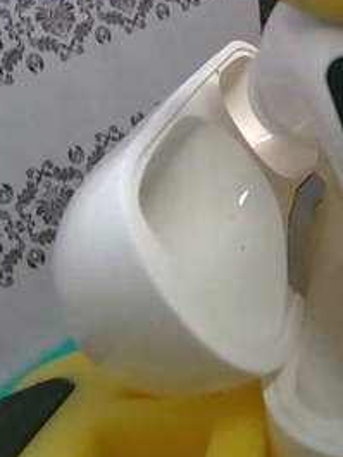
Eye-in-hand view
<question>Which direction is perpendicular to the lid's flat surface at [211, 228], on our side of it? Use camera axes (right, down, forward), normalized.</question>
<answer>(0.68, -0.48, -0.56)</answer>
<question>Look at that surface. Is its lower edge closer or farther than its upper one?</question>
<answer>closer</answer>
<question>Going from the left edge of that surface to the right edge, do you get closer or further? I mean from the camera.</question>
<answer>further</answer>
